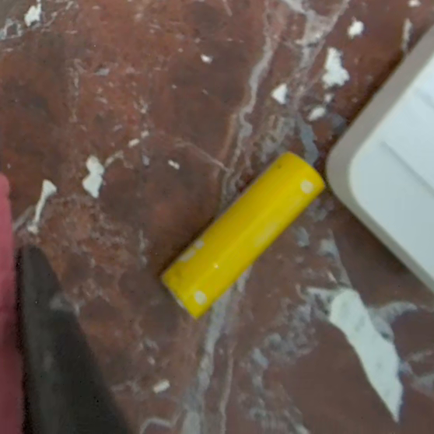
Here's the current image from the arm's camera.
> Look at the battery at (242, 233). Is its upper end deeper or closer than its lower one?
deeper
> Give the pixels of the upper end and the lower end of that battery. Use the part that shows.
(308, 164) and (178, 301)
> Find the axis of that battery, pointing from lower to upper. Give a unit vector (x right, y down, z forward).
x=0.69, y=-0.70, z=0.17
